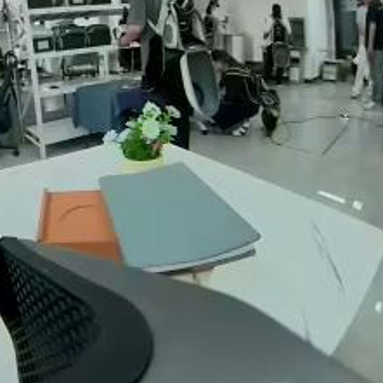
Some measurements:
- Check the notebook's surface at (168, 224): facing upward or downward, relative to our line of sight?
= Upward
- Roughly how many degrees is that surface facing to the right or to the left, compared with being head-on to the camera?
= To the right by 6°
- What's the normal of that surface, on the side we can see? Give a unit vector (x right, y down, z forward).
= (0.06, -0.86, -0.50)
